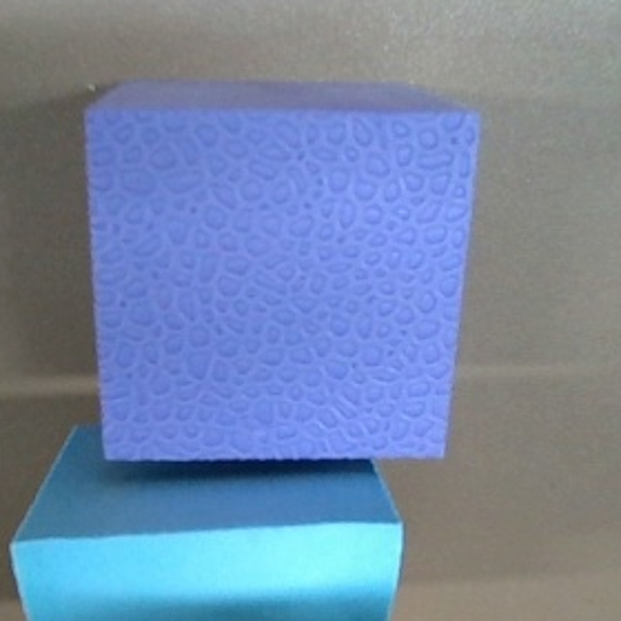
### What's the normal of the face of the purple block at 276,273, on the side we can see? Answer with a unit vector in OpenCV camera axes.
[0.06, 0.28, -0.96]

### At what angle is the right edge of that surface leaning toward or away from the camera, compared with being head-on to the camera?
away from the camera by 1 deg

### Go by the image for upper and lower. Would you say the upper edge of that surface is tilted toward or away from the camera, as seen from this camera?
toward the camera

